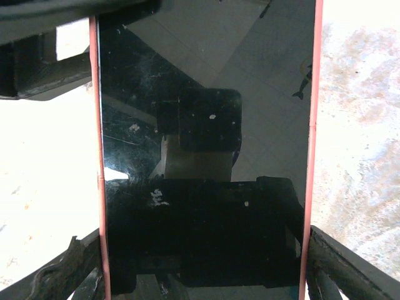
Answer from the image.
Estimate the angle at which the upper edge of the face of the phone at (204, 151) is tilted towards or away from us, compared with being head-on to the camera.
6 degrees towards
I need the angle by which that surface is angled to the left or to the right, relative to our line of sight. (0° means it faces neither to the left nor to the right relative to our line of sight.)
1 degree right
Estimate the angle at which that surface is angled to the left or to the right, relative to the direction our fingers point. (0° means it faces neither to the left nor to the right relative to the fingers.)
1 degree right
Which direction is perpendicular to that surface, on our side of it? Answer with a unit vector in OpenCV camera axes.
(-0.01, 0.09, -1.00)
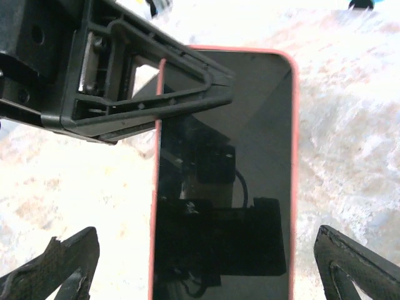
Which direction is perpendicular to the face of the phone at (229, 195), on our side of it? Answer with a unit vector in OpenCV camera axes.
(0.00, -0.06, -1.00)
